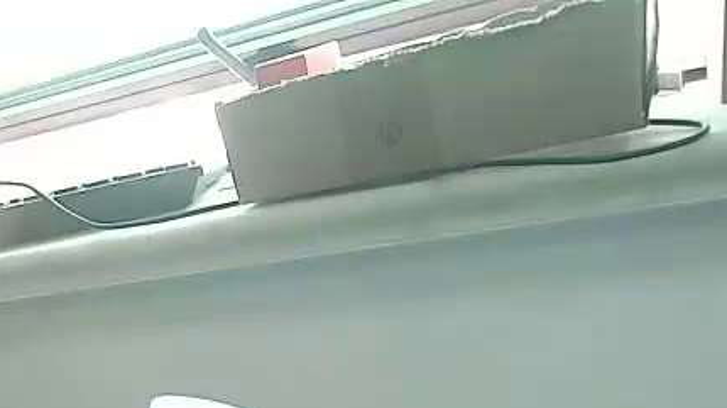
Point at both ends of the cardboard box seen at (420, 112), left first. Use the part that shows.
(226, 162) and (648, 56)
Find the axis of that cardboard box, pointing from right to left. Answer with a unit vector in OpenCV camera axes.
(-0.94, 0.16, 0.29)
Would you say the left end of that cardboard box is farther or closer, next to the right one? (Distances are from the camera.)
Farther
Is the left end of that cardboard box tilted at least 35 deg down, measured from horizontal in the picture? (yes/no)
No
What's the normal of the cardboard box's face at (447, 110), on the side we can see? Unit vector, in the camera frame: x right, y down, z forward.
(-0.24, 0.29, -0.93)
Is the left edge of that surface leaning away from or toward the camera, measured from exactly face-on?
Away from the camera
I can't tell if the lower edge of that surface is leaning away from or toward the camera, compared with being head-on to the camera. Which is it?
Away from the camera
